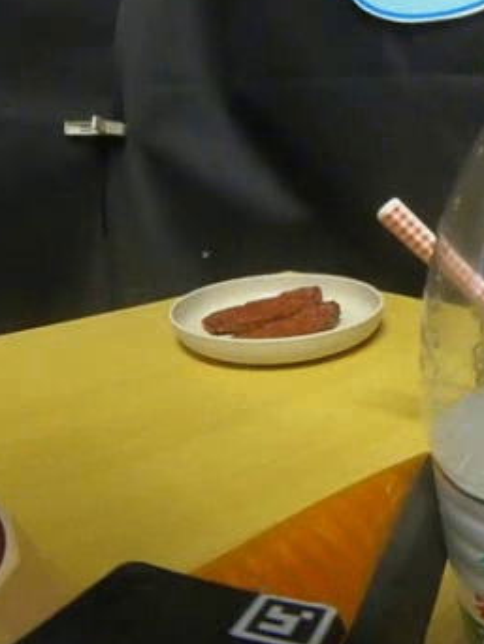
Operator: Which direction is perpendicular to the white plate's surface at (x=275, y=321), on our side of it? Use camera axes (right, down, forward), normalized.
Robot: x=-0.18, y=-0.91, z=-0.36
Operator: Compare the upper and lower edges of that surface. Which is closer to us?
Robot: Lower.
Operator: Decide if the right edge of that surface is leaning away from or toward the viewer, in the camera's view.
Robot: Toward.
